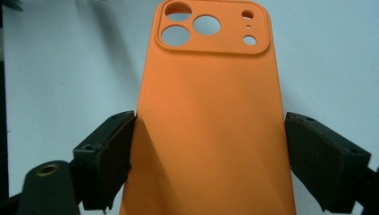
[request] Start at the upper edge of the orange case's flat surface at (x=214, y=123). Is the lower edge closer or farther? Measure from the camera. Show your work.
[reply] Normal (right, down, forward): (0.00, -0.34, -0.94)
Result: closer
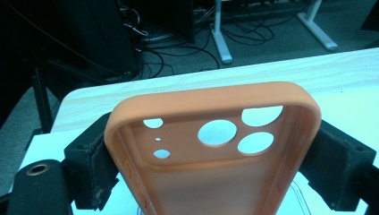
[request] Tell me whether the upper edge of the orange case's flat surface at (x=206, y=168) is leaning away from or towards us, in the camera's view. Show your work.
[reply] Normal (right, down, forward): (0.02, 0.56, -0.83)
Result: towards
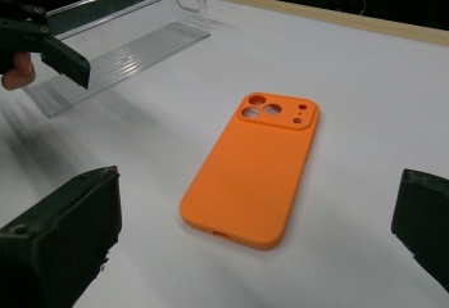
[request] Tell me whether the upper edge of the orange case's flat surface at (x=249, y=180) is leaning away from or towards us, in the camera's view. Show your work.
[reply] Normal (right, down, forward): (-0.15, -0.68, -0.72)
Result: away
